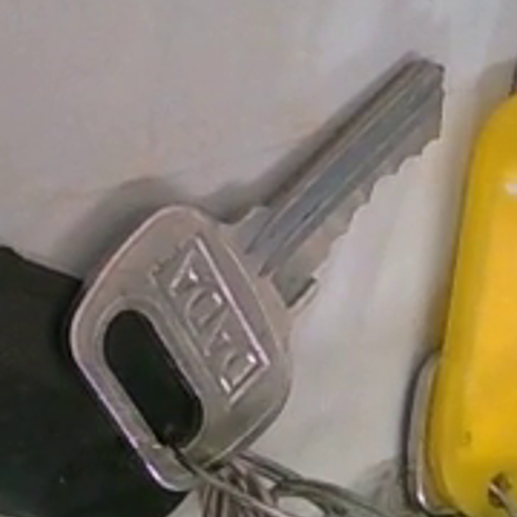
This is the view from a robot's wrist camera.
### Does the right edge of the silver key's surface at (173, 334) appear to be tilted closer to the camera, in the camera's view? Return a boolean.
False

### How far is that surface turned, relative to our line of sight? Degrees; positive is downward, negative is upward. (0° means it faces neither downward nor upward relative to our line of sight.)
-3

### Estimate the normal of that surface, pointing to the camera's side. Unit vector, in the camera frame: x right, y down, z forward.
x=0.71, y=-0.10, z=-0.70

